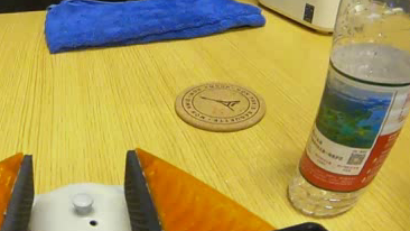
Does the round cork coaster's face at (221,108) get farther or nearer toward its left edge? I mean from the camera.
nearer
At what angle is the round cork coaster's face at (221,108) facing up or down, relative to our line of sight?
56 degrees up
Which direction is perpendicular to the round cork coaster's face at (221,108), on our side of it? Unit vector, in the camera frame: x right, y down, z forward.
x=0.09, y=-0.81, z=-0.58
